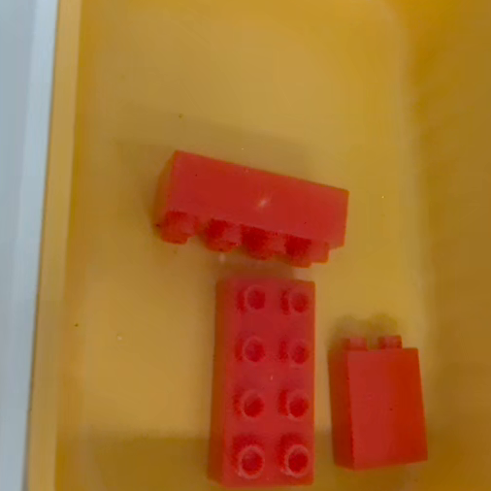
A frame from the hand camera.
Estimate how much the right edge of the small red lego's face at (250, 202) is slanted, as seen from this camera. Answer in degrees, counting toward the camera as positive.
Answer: -18
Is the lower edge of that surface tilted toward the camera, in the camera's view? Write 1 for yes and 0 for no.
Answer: 1
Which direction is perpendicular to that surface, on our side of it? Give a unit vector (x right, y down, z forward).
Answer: (0.29, -0.15, -0.95)
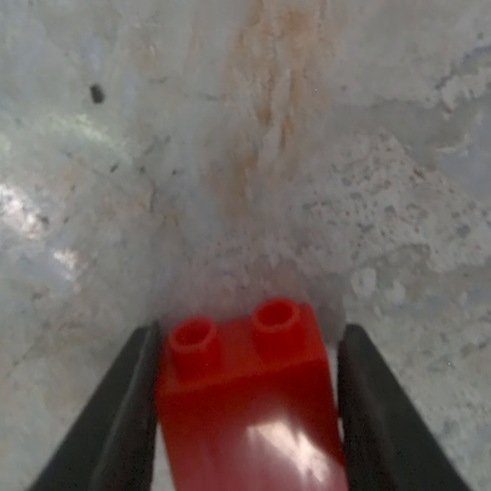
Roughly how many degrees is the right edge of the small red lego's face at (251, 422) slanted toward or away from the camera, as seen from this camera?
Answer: Away by 3°.
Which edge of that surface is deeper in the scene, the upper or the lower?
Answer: Lower.
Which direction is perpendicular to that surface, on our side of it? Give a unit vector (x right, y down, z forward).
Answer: (0.02, 0.40, -0.92)
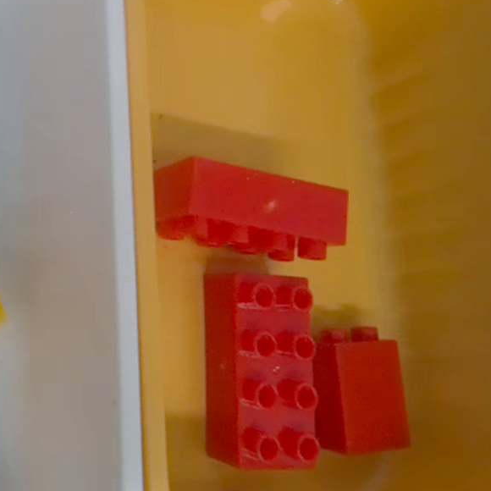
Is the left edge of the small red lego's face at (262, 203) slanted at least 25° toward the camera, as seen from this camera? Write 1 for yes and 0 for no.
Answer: 1
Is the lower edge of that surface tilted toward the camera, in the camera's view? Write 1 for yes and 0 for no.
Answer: 1
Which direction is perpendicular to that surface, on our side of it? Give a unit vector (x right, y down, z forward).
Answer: (0.59, -0.07, -0.80)
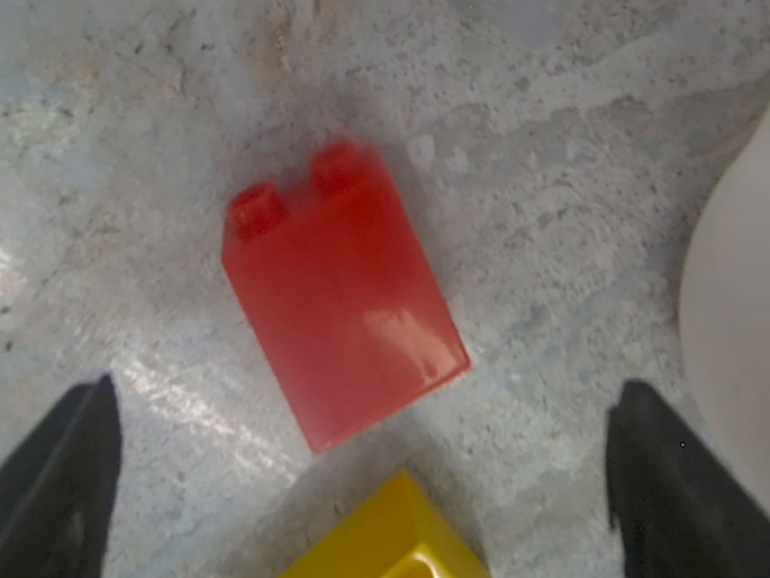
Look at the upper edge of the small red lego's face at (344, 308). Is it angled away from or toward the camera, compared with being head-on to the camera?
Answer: Toward.
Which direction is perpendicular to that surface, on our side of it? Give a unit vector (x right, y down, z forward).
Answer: (0.17, 0.43, -0.89)
